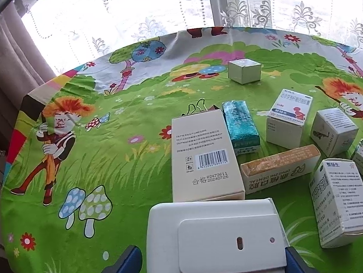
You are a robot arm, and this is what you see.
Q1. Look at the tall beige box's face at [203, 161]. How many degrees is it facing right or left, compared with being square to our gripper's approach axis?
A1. left by 13 degrees

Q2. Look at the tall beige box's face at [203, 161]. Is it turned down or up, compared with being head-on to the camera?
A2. up

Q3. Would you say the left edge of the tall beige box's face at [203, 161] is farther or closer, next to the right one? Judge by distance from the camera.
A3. farther

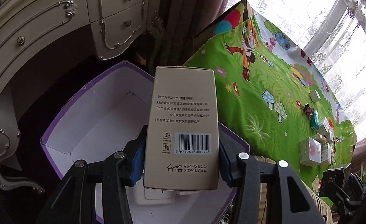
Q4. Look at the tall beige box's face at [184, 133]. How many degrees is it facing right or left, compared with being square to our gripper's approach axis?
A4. right by 1 degree

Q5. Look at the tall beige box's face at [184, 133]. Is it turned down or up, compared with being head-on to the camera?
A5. up

